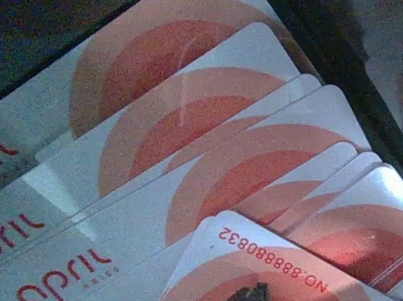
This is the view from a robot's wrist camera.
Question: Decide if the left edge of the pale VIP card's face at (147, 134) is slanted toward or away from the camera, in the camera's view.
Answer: away

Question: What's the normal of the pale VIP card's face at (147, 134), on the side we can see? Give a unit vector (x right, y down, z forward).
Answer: x=-0.19, y=0.16, z=-0.97

